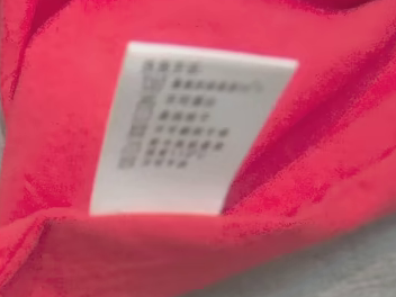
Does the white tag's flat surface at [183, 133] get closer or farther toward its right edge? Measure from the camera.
Farther.
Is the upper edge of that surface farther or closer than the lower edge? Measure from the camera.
Closer.
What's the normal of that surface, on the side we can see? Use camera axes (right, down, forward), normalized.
[0.22, 0.62, -0.75]
